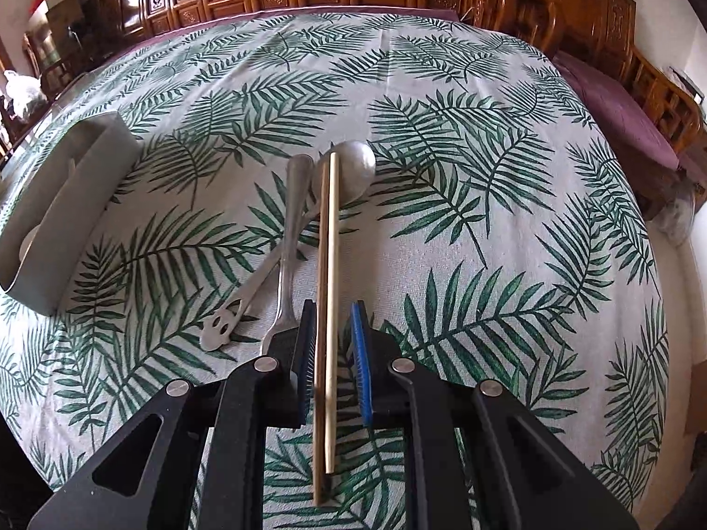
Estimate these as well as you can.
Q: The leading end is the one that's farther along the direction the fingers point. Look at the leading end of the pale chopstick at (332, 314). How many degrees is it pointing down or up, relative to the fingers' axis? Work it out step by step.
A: Ends: upper (334, 152); lower (330, 474)
Axis, lower to upper (right, down, forward): (-0.02, -0.92, 0.38)
Fingers: (-0.07, -0.34, 0.94)
Result: Up by 48 degrees
